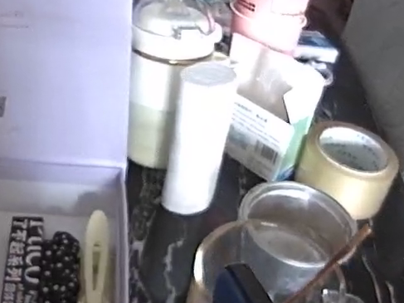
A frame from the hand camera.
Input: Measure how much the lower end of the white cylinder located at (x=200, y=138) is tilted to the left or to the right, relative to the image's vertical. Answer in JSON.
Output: {"direction": "left", "degrees": 11}
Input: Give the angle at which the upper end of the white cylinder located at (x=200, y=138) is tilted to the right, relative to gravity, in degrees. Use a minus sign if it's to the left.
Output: -1
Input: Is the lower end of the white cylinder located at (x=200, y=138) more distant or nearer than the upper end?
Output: More distant
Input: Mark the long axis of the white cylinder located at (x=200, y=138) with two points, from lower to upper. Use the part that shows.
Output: (x=184, y=215) and (x=213, y=60)
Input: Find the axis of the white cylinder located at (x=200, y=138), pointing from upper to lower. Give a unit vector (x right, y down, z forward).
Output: x=-0.16, y=0.82, z=0.54
